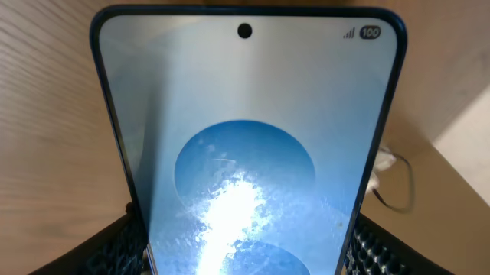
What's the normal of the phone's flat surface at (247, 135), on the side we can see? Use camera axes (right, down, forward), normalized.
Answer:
(-0.02, 0.44, -0.90)
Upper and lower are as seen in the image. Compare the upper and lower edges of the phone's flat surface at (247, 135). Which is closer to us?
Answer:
The upper edge
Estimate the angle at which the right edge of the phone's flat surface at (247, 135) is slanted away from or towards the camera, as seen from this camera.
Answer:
1 deg towards the camera
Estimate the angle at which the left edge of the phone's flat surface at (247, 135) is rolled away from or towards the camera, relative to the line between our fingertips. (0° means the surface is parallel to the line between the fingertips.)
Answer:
1 deg away from the camera
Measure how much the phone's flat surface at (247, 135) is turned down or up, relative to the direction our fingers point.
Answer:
0 deg
